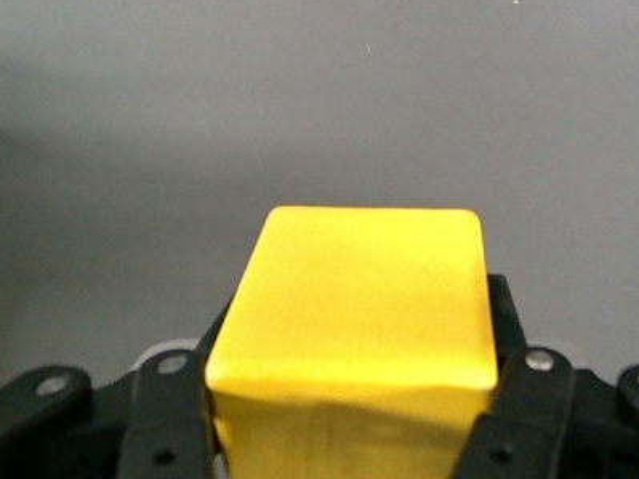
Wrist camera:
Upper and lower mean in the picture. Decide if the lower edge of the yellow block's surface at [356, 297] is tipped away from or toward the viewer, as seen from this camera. Toward
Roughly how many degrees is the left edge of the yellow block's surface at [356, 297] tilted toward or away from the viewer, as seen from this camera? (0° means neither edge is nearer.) 5 deg away
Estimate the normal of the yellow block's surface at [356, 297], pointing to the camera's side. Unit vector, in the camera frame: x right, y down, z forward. [-0.09, -0.80, -0.59]
